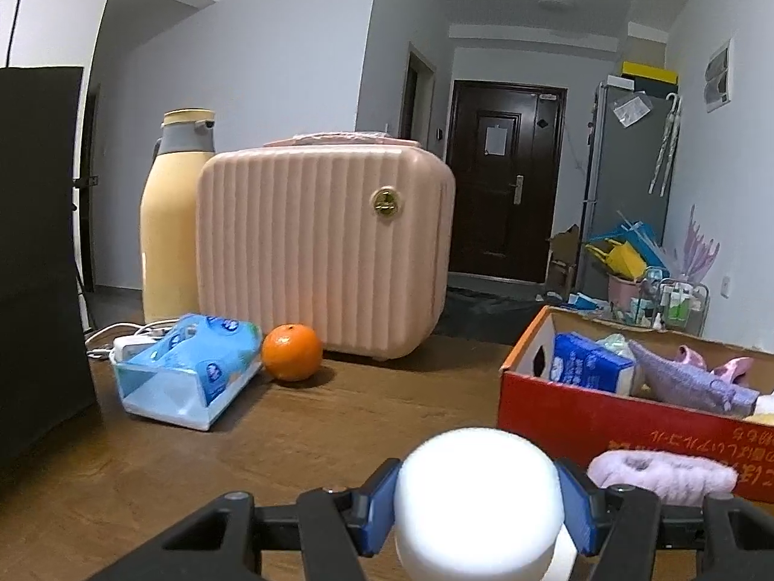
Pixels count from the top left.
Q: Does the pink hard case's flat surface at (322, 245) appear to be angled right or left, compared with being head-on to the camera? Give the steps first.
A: Normal (right, down, forward): x=-0.30, y=0.21, z=-0.93
Result: Left
